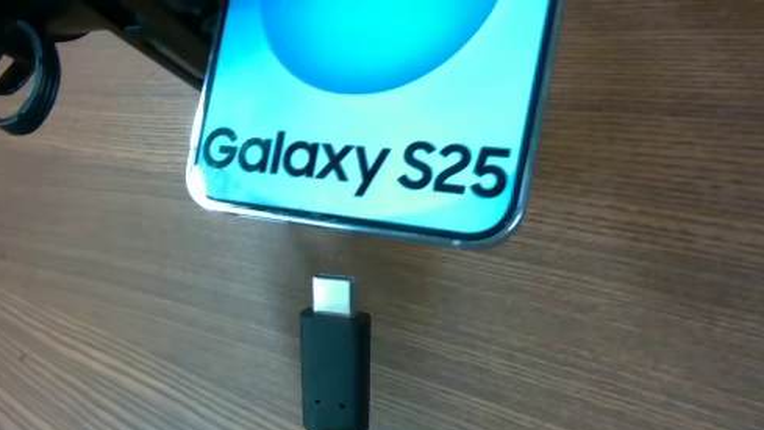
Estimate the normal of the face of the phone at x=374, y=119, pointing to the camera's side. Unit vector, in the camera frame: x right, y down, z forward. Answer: x=-0.29, y=-0.20, z=-0.94
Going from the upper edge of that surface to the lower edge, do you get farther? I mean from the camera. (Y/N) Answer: N
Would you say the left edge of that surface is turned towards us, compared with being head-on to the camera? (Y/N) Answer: N
